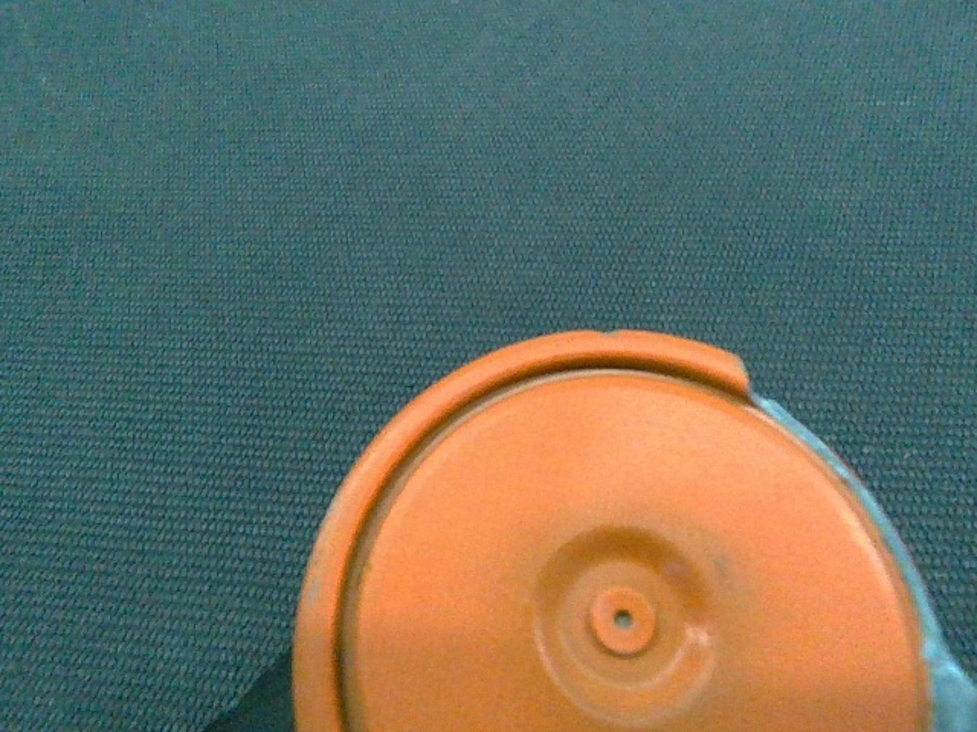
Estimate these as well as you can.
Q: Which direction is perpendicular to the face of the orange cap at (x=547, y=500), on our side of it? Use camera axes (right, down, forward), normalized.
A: x=-0.09, y=-0.23, z=-0.97
